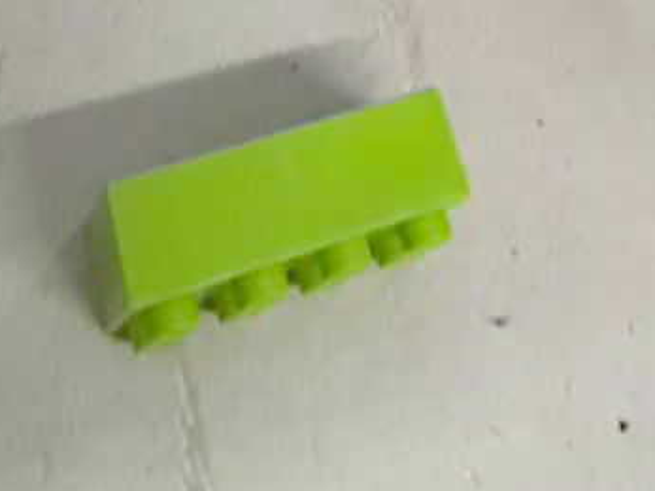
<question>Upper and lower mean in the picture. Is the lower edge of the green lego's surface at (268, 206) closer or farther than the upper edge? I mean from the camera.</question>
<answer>closer</answer>
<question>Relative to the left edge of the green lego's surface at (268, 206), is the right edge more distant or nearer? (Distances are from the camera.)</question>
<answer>more distant</answer>
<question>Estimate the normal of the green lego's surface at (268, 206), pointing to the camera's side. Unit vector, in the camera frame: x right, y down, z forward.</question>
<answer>[0.25, -0.17, -0.95]</answer>
